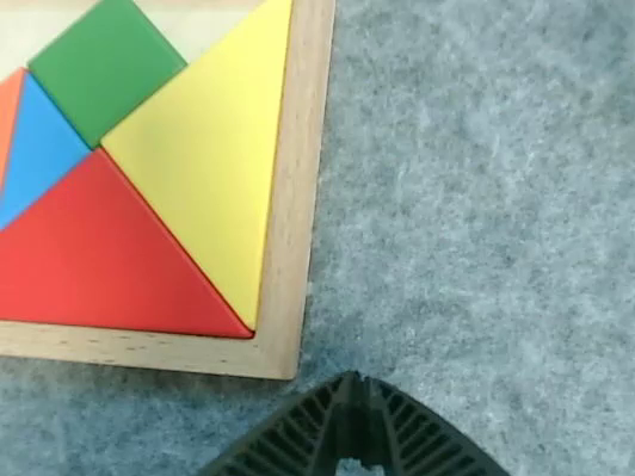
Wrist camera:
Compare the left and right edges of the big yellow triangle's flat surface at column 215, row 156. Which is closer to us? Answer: right
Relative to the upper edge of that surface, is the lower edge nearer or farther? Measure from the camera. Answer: nearer
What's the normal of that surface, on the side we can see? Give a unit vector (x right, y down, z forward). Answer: (-0.21, -0.24, -0.95)
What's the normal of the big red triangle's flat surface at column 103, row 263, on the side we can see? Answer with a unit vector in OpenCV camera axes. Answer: (-0.24, -0.23, -0.94)
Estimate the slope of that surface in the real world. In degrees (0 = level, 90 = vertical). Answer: 1 degree
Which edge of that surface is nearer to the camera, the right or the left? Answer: right
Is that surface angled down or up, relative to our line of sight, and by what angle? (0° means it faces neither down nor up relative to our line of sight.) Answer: 12 degrees up
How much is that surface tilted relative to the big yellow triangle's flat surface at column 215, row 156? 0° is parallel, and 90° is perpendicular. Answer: 2 degrees
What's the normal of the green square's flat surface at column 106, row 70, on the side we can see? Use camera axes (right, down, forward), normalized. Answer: (-0.21, -0.25, -0.94)
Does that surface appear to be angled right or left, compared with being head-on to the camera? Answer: left
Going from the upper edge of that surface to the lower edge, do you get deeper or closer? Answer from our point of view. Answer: closer
